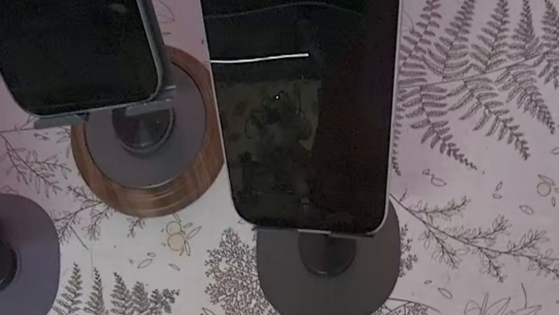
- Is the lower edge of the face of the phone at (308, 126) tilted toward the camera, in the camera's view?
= No.
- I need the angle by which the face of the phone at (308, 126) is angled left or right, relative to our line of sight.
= Left by 10 degrees.
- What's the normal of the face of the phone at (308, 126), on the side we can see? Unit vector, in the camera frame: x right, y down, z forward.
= [-0.19, 0.48, -0.85]
